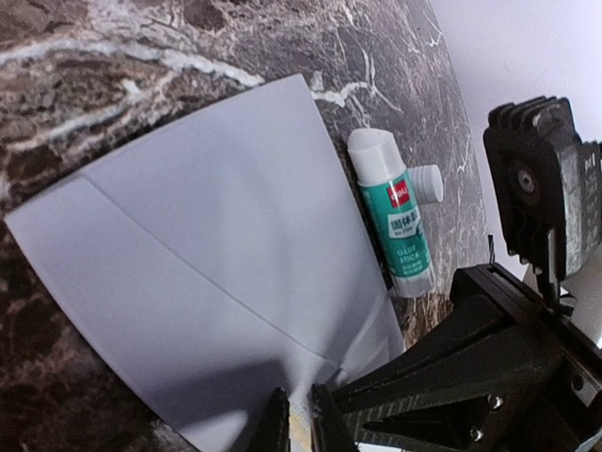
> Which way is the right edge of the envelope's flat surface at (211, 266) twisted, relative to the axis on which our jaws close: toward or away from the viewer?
Away from the viewer
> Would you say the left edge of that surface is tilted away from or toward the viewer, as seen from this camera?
Toward the viewer
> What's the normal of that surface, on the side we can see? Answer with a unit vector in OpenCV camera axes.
x=0.77, y=-0.08, z=-0.64
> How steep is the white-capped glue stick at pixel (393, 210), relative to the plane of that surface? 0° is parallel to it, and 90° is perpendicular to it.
0 degrees
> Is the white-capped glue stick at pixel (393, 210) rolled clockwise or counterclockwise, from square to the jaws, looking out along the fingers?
Counterclockwise
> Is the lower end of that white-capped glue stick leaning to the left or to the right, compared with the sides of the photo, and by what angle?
To the right by 17 degrees
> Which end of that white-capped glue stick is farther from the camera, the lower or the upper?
The lower end
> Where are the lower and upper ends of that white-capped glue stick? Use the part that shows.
(417, 296) and (365, 126)
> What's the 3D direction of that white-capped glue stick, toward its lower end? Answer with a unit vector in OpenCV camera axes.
x=0.38, y=0.85, z=0.37
